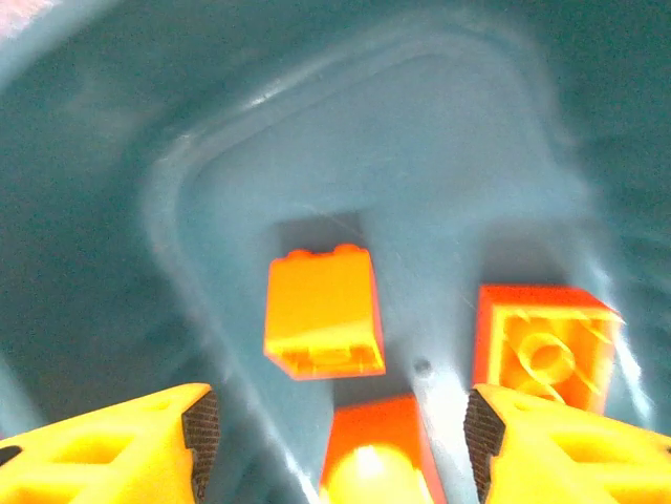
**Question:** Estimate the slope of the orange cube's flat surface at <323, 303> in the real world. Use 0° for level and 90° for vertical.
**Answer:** 46°

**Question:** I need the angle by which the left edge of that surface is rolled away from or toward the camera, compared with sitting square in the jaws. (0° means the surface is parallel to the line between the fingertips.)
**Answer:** away from the camera by 9°

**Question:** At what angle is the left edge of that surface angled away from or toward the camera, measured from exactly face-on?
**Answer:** away from the camera by 12°

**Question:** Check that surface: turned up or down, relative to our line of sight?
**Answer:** up

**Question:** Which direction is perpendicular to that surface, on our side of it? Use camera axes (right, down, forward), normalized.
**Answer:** x=-0.16, y=-0.51, z=-0.84

